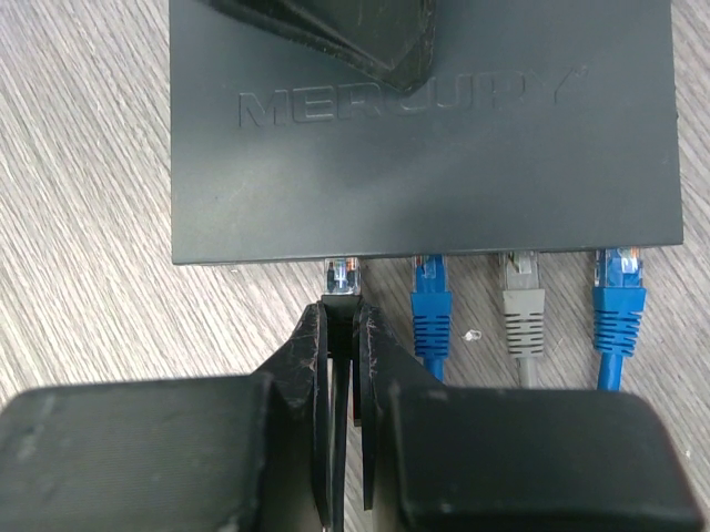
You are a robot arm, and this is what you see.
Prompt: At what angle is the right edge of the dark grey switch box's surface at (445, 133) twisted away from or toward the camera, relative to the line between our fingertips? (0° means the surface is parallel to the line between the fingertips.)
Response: 7 deg toward the camera

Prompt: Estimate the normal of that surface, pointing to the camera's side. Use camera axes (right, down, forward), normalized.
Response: (-0.13, -0.04, -0.99)

